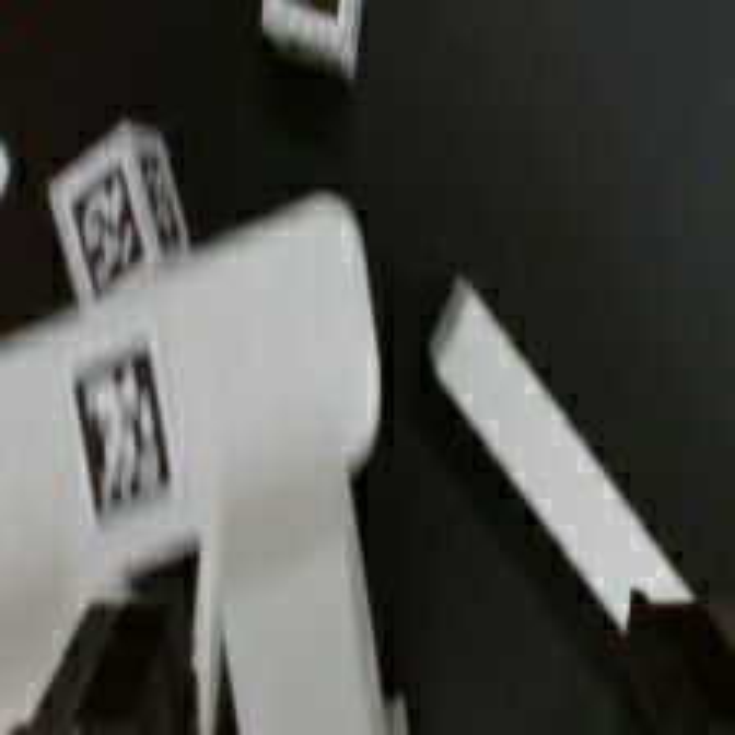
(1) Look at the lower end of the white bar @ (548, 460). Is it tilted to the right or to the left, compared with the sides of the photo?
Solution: to the right
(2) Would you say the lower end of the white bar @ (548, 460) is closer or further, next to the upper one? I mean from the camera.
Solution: further
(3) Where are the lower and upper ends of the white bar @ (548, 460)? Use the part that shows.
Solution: (673, 634) and (442, 314)
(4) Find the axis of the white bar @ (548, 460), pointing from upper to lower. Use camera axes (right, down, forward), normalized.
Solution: [0.79, 0.60, 0.13]
